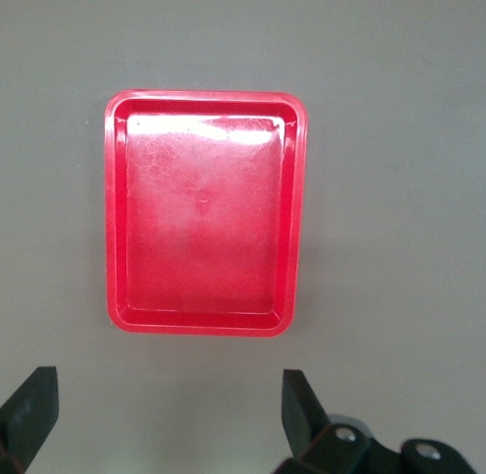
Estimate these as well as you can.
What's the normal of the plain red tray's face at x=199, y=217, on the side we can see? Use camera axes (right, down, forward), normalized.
(0.08, 0.17, -0.98)
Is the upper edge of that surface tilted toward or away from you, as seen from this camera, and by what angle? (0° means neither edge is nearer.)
7° toward.
